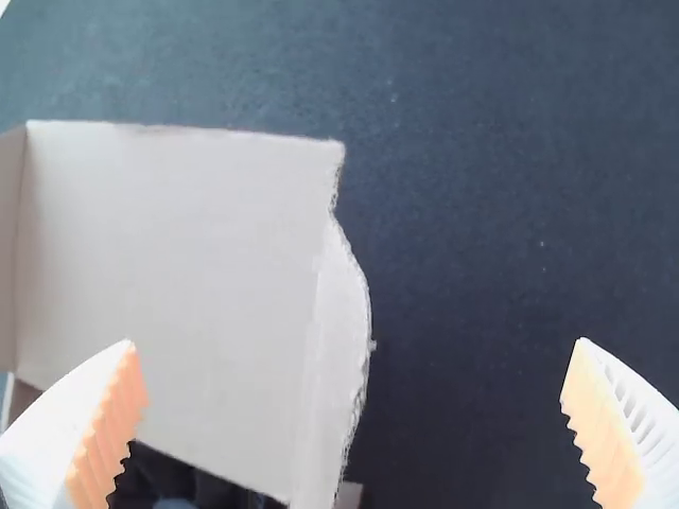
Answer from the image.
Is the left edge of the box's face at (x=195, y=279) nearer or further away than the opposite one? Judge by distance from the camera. further away
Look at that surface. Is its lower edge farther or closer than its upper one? farther
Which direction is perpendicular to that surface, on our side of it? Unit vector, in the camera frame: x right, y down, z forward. [-0.33, 0.14, -0.93]
